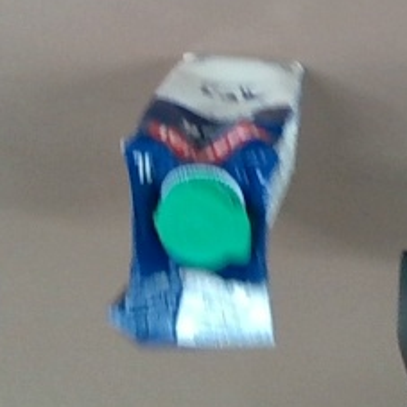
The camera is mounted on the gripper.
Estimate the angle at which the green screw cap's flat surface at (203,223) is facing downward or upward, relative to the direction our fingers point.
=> Down by 1°.
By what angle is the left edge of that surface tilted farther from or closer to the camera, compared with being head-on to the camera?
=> Farther by 11°.
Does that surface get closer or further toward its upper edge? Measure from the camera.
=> Closer.
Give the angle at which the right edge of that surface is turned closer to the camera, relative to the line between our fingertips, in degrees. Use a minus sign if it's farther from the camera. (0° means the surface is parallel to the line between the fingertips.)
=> 7
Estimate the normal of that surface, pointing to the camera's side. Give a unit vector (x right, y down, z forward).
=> (-0.18, 0.39, -0.90)
